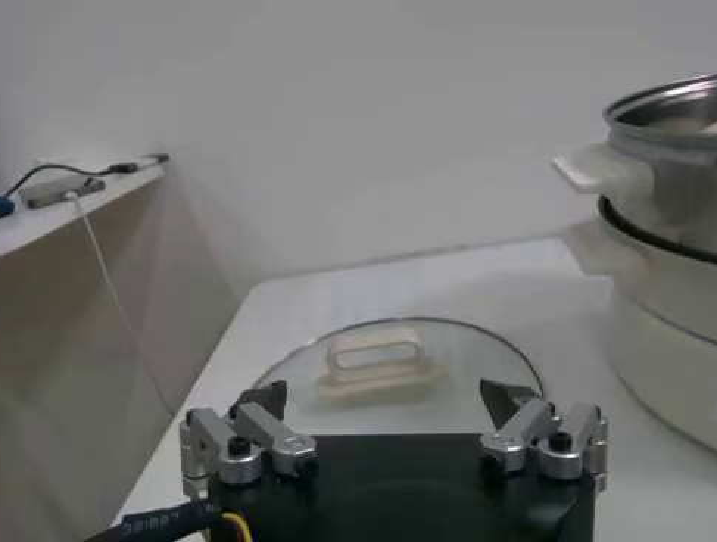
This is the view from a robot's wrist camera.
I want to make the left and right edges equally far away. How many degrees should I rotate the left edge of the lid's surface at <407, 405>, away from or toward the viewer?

Turn it toward the viewer by 11°

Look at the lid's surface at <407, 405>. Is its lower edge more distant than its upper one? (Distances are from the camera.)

Nope

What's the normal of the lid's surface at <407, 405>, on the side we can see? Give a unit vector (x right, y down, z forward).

[-0.18, -0.89, -0.41]

